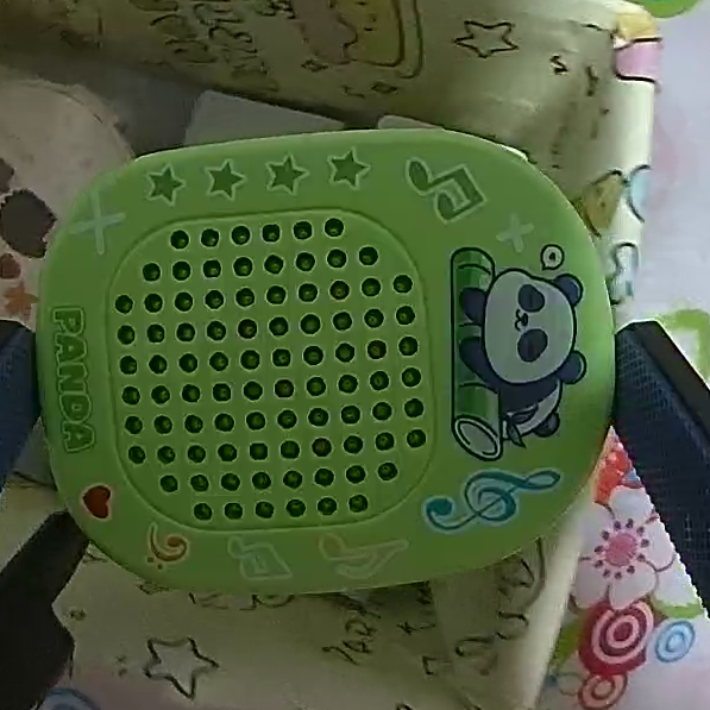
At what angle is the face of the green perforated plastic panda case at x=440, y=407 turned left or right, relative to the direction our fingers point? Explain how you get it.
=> Normal (right, down, forward): [0.02, 0.09, -1.00]
Fingers: [-0.04, -0.54, 0.84]
Result: 2 degrees left.
